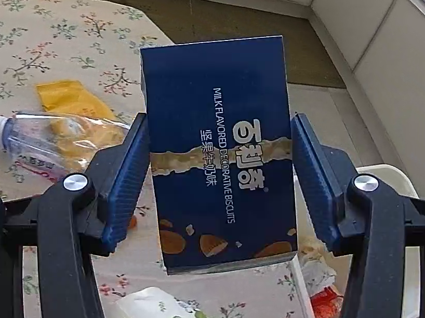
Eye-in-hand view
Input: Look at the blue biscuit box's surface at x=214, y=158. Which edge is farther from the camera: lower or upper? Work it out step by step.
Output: Normal (right, down, forward): [0.02, 0.21, -0.98]
Result: lower
